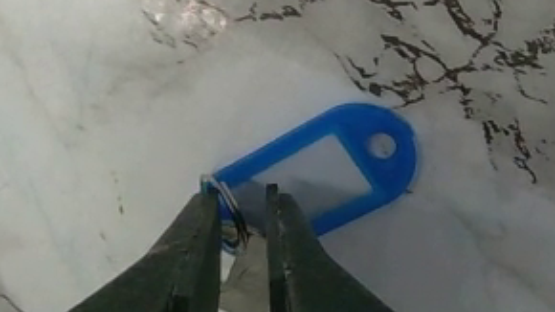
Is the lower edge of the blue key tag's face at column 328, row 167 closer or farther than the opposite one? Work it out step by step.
Normal (right, down, forward): (-0.26, 0.38, -0.89)
Result: farther
